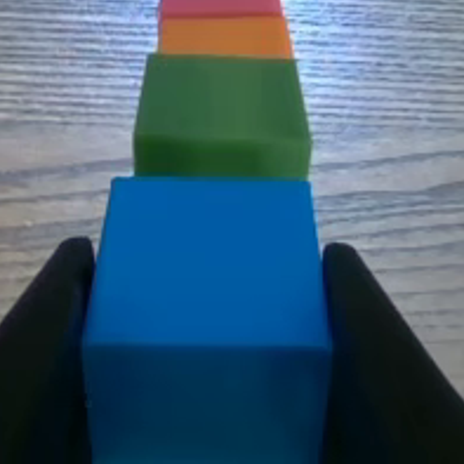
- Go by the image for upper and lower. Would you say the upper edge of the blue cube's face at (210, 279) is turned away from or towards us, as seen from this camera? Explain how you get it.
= Normal (right, down, forward): (0.02, -0.68, -0.73)
Result: away
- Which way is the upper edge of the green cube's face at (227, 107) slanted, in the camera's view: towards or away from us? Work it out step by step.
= Normal (right, down, forward): (0.05, -0.69, -0.72)
Result: away
